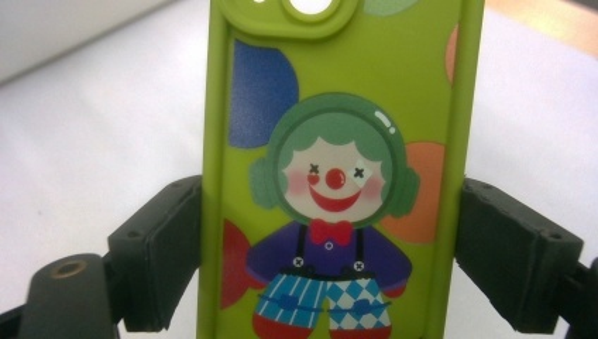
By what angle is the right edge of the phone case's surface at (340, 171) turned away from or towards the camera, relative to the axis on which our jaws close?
2 deg towards

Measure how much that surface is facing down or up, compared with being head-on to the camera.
7 deg down

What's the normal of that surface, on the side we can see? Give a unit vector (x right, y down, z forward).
[-0.02, 0.11, -0.99]

